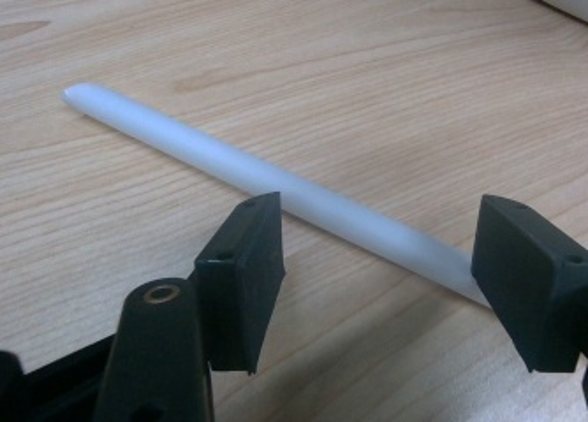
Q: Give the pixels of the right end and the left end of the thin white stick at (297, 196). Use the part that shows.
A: (498, 289) and (65, 88)
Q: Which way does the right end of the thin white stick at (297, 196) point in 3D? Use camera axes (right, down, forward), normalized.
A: x=0.87, y=0.42, z=-0.25
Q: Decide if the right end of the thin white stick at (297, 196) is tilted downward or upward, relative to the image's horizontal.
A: Down
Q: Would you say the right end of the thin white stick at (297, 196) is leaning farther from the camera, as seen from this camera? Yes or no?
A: No
